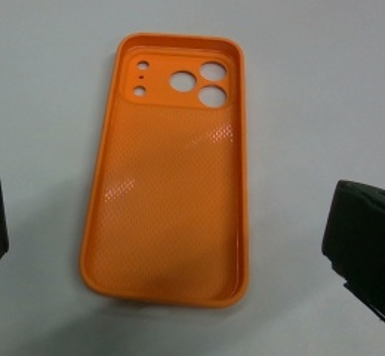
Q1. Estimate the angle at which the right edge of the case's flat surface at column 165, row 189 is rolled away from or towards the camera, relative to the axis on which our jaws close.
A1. 1° towards

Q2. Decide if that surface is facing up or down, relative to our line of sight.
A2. up

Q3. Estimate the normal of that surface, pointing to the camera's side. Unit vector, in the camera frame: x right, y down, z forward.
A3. [0.14, -0.41, -0.90]

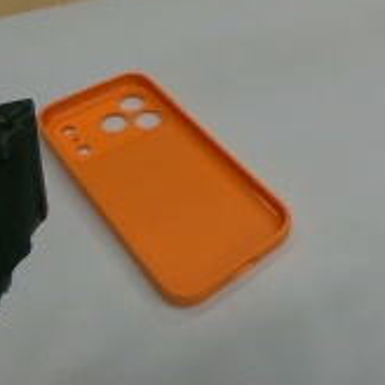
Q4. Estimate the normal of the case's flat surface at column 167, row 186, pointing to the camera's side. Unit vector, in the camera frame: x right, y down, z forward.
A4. [-0.03, -0.62, -0.79]

